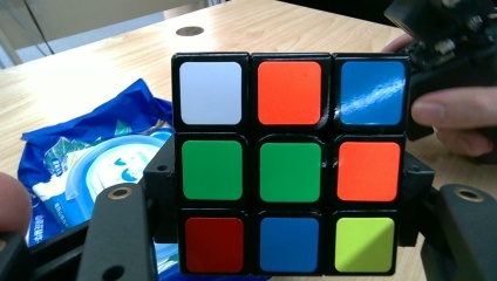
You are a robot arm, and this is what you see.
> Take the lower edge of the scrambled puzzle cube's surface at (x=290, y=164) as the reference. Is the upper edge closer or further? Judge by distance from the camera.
closer
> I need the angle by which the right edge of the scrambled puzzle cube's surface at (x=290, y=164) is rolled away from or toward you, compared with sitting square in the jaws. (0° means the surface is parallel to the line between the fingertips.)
toward by 3°
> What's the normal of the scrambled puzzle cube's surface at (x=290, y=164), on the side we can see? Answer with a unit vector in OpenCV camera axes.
x=-0.05, y=0.12, z=-0.99
